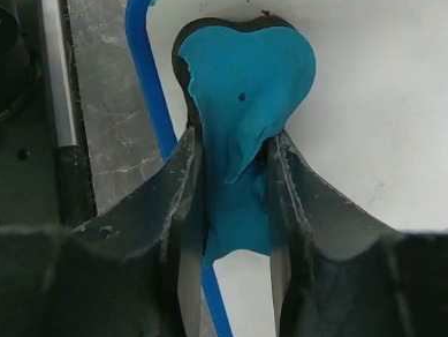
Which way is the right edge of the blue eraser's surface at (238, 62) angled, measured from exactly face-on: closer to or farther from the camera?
farther

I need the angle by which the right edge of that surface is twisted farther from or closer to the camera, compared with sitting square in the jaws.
farther by 10 deg

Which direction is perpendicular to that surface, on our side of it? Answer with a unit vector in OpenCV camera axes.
x=0.13, y=0.12, z=-0.98

